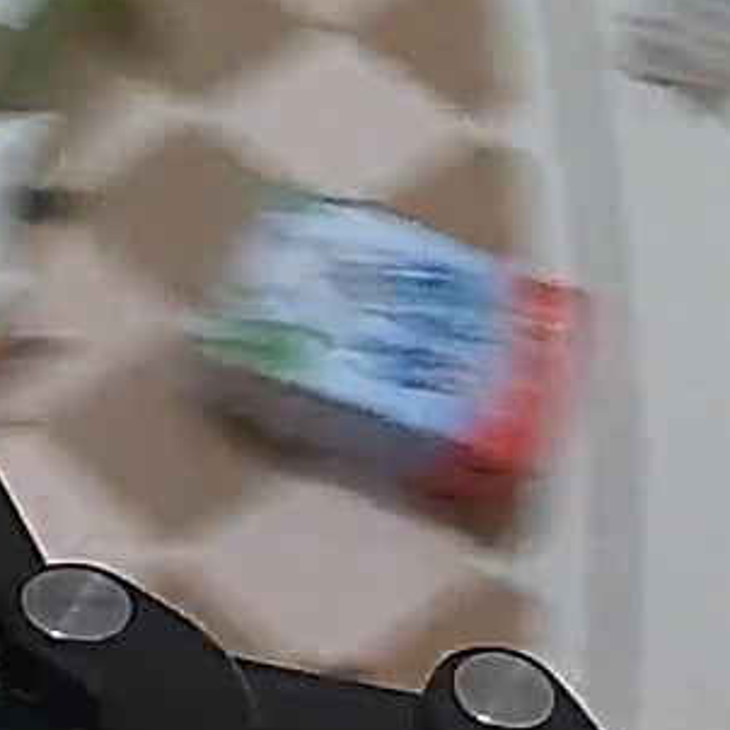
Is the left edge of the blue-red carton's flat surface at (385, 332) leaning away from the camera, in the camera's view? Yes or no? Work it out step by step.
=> Normal (right, down, forward): (0.28, -0.33, -0.90)
Result: no
